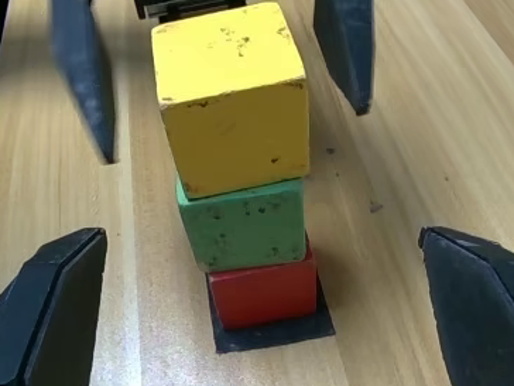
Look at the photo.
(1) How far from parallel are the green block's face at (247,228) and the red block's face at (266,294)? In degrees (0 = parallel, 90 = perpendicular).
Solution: 6 degrees
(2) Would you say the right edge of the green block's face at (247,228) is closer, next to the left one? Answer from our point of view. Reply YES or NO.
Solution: NO
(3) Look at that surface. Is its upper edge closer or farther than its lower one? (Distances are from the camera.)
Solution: closer
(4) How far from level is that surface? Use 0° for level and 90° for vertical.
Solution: 90 degrees
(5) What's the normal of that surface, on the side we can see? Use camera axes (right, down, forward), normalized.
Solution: [0.15, 0.74, -0.66]
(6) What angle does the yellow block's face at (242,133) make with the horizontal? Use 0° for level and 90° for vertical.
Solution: 89 degrees
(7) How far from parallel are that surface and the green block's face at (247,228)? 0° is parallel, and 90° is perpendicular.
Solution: 2 degrees
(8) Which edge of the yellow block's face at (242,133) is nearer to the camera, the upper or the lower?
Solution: the upper edge
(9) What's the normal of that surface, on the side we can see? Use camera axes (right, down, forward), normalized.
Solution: [0.16, 0.71, -0.68]
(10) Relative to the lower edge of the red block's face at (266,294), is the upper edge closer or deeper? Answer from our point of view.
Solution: closer
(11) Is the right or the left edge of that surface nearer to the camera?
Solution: the left edge
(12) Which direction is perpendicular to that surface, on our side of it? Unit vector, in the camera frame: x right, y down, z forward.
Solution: [0.22, 0.69, -0.69]
